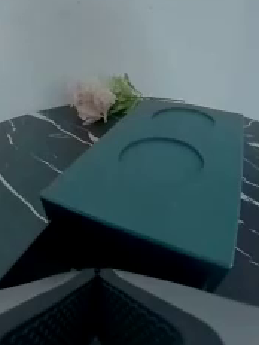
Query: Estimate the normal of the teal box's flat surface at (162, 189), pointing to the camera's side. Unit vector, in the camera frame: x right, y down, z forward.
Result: [-0.02, -0.78, -0.62]
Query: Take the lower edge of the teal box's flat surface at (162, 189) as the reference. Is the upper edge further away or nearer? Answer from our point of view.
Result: Further away
